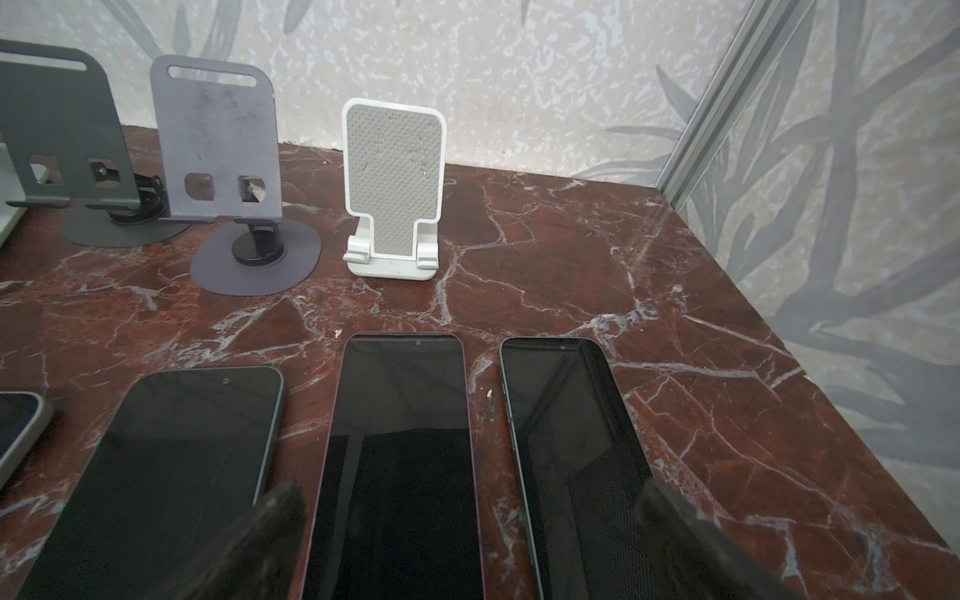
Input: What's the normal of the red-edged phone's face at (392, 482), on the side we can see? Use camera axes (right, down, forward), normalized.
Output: x=0.16, y=-0.68, z=-0.71
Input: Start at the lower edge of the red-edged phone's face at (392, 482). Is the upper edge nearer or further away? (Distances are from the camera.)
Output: Further away.
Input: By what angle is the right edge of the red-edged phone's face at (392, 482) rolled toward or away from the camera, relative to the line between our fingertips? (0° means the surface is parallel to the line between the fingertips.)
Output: Away by 8 degrees.
